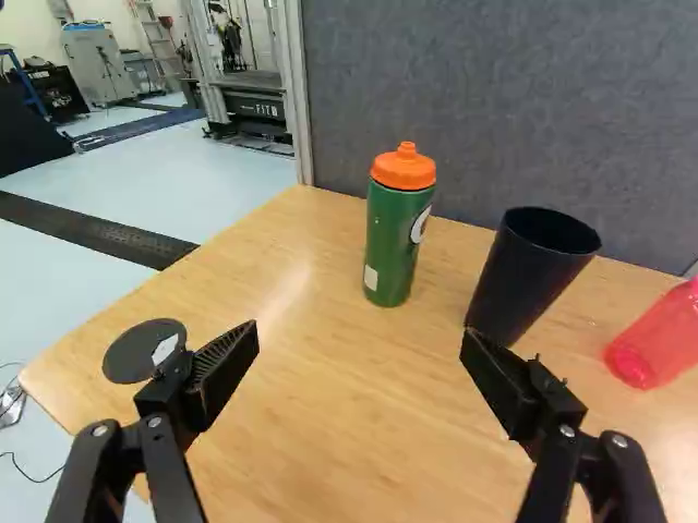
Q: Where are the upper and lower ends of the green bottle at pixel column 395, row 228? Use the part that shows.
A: column 409, row 142 and column 383, row 306
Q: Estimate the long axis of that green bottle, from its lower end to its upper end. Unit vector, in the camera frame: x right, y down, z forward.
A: [0.03, -0.79, -0.61]
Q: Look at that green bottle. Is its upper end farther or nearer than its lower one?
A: nearer
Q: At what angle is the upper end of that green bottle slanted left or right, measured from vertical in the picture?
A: 9 degrees right
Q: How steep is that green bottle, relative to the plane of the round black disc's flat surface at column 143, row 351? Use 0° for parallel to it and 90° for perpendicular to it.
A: 87 degrees
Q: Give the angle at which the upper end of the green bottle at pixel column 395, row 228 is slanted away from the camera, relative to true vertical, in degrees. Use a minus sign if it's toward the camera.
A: 3
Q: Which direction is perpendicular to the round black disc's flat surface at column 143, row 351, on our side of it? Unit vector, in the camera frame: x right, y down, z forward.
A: [0.01, -0.76, -0.65]
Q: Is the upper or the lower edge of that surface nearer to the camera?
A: lower
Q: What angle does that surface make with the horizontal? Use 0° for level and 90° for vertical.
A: 1 degree
